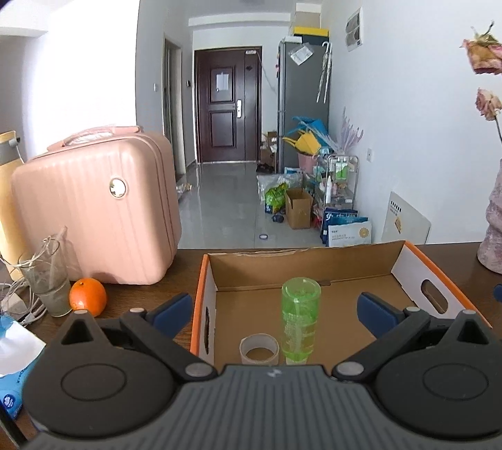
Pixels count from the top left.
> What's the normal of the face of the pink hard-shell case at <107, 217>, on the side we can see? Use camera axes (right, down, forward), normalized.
x=0.04, y=0.45, z=-0.89
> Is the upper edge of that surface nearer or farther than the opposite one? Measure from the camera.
nearer
